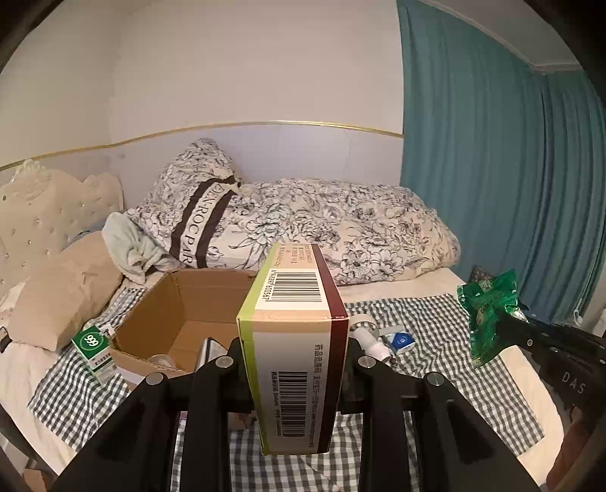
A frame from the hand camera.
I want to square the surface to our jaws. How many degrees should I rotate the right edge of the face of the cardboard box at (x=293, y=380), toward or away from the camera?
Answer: Turn it away from the camera by 1°.
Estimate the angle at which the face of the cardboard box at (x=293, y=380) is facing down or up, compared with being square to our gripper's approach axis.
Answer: 0°.
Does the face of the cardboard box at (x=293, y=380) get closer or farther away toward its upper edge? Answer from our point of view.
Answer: Closer.
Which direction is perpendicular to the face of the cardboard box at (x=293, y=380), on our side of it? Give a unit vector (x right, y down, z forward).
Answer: x=0.03, y=0.21, z=-0.98
